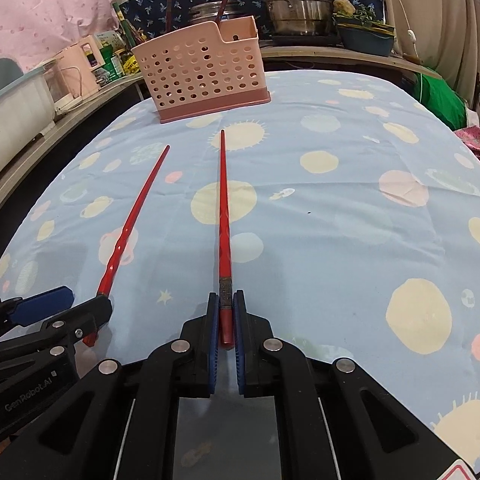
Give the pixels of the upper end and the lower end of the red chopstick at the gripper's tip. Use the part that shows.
column 222, row 129 and column 227, row 348
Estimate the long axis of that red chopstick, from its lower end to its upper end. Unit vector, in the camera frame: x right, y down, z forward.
(-0.06, -0.75, 0.66)
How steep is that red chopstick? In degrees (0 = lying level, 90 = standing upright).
2°
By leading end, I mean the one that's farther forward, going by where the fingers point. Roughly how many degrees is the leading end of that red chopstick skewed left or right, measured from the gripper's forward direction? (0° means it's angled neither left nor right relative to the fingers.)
Left by 2°
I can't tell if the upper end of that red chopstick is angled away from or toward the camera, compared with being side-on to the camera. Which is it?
Away
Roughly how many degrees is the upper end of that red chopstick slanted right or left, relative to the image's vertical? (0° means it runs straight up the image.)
Left by 1°
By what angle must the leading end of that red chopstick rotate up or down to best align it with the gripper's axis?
Turn it down by 34°
